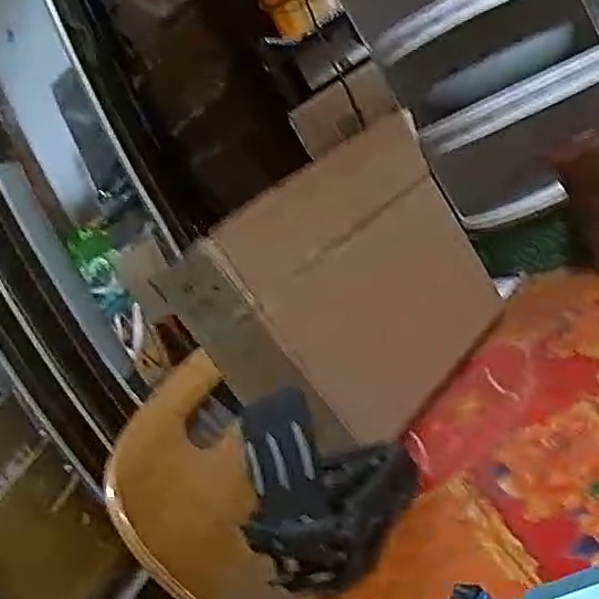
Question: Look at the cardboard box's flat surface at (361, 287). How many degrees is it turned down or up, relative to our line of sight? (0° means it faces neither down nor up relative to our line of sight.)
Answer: 15° up

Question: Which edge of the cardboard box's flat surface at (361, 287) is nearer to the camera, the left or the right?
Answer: left

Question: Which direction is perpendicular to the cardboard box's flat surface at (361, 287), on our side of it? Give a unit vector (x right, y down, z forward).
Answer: [0.53, -0.20, -0.83]

